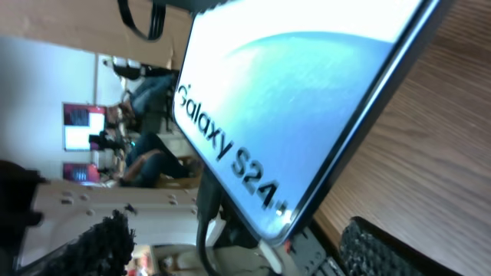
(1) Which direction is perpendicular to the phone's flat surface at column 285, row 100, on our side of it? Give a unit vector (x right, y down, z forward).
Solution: (-0.75, 0.06, -0.66)
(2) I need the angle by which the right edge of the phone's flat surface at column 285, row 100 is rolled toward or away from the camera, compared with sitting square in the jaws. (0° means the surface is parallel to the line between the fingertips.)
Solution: toward the camera by 49°
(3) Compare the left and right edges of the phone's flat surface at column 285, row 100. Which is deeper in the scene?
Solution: the left edge
